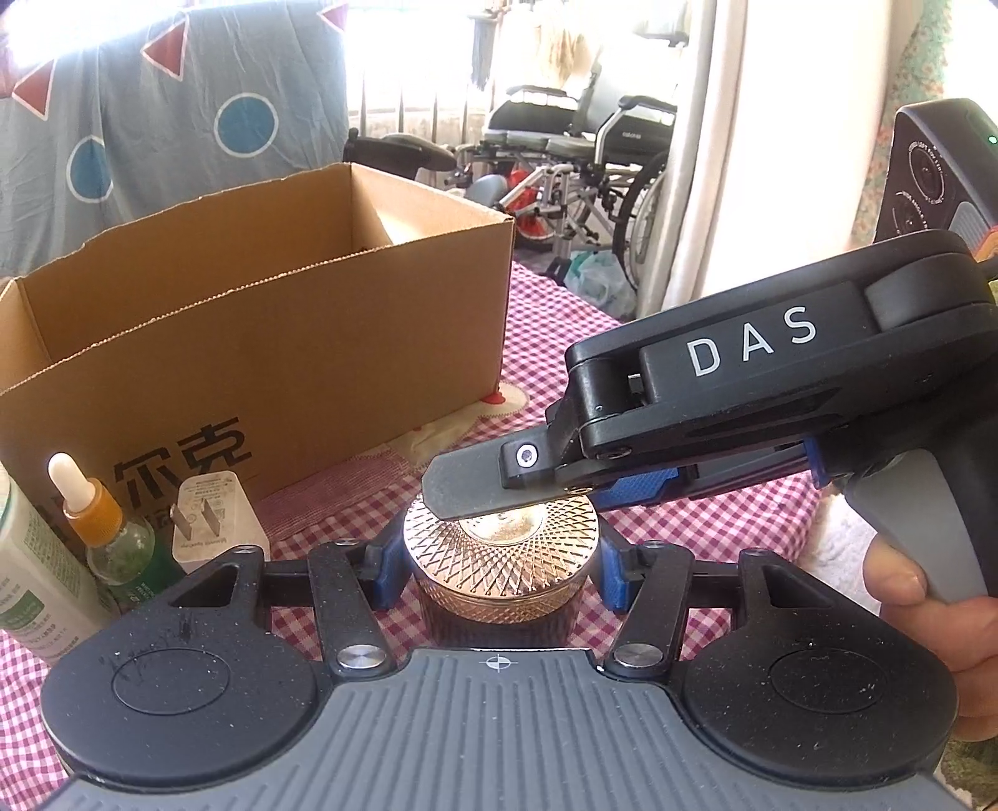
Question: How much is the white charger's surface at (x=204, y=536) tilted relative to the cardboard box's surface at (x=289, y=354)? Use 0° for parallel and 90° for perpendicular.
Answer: 89°

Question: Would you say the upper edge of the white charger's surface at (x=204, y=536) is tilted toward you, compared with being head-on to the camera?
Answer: no

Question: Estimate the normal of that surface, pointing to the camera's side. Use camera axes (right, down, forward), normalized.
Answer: x=0.08, y=-0.75, z=-0.66

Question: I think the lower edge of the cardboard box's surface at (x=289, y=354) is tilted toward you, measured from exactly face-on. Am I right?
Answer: no

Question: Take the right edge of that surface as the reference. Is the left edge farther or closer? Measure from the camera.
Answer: closer

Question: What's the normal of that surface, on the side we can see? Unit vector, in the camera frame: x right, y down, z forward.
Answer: x=0.62, y=0.55, z=-0.56

